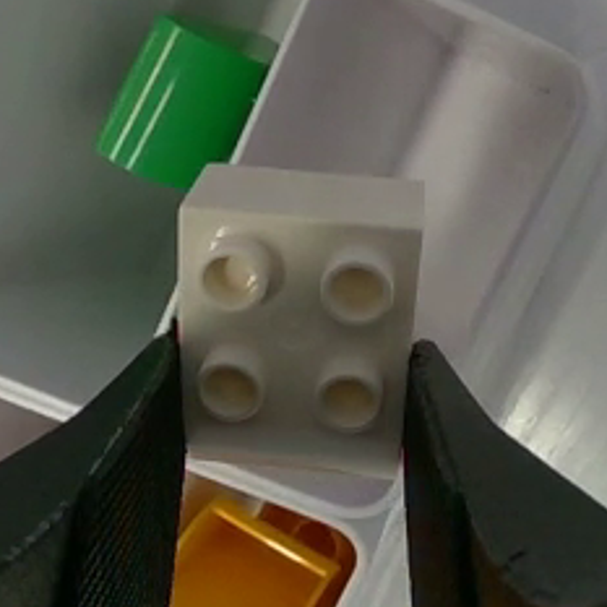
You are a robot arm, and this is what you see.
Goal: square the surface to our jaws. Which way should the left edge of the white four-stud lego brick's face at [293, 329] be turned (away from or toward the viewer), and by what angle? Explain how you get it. Normal (right, down, forward): [-0.08, 0.37, -0.93]
Line between the fingertips: [1.00, 0.01, -0.04]
Result: turn it 2° toward the viewer
